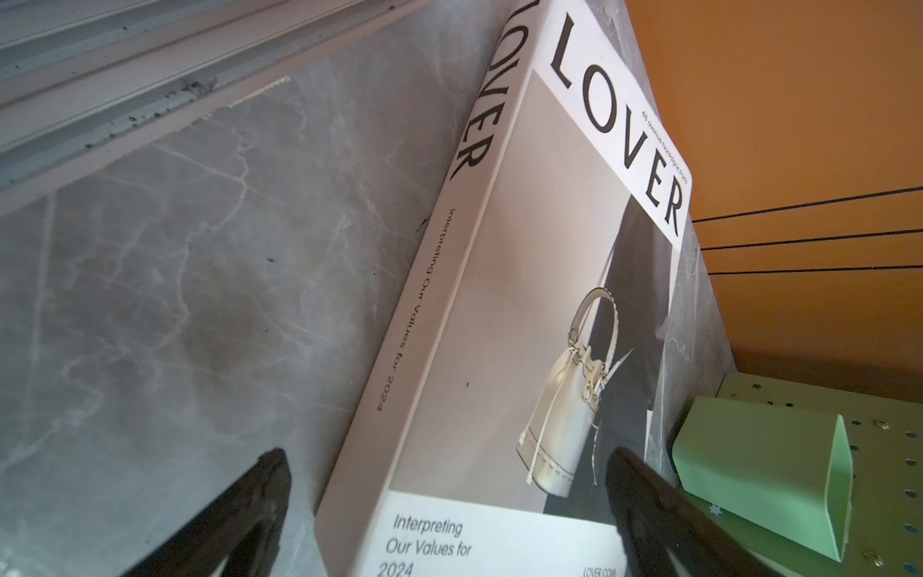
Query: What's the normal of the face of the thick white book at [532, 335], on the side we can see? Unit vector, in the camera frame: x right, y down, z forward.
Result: (0.59, -0.01, -0.81)
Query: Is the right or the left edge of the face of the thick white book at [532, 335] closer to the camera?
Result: The left edge.
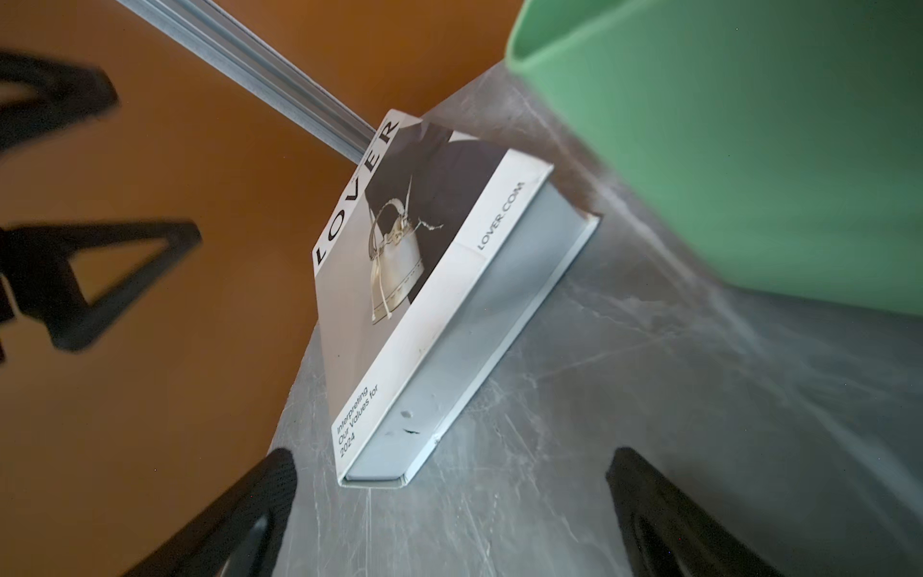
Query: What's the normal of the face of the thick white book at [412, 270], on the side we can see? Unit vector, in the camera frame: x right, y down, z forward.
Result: (-0.70, -0.35, -0.62)
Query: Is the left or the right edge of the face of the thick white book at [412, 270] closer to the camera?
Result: The right edge.
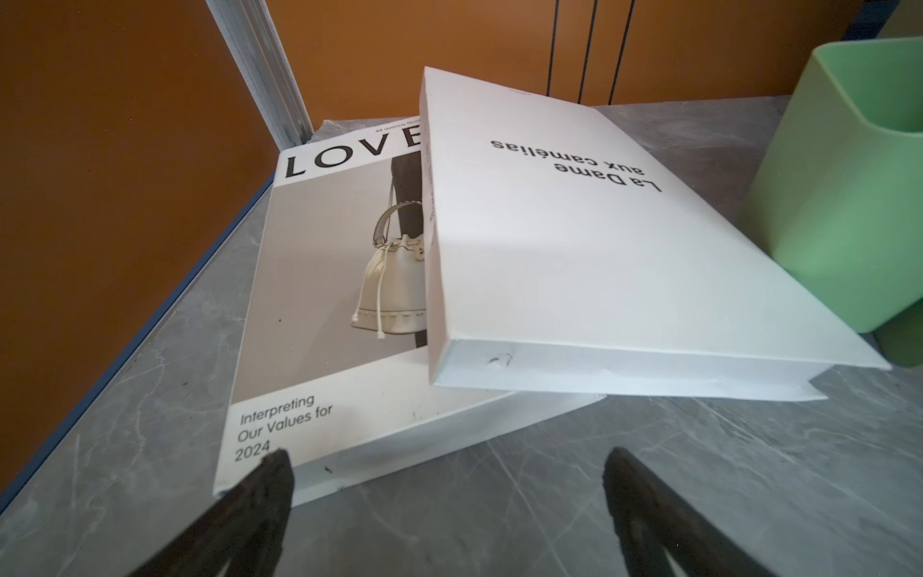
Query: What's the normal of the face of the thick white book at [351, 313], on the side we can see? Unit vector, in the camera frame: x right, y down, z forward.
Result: (-0.08, -0.65, -0.75)
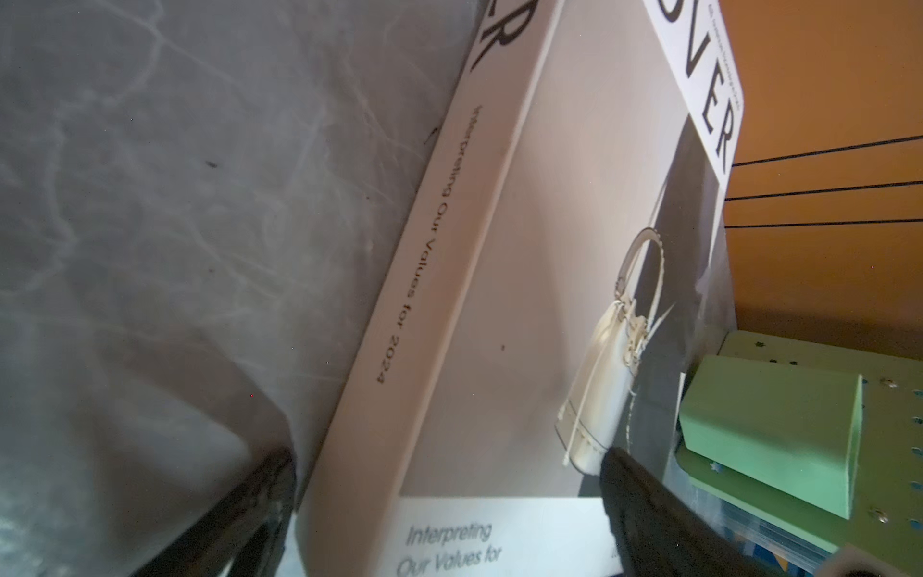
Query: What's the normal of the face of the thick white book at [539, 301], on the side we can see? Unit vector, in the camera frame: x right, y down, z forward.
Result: (0.62, 0.10, -0.77)
